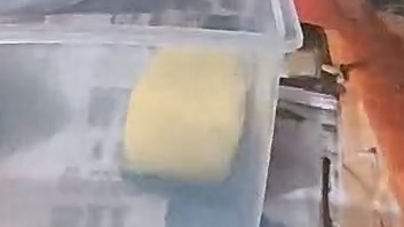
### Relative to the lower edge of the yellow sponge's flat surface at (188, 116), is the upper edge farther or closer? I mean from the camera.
Closer

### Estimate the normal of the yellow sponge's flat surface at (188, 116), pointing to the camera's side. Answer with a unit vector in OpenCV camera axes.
[-0.01, 0.54, -0.84]

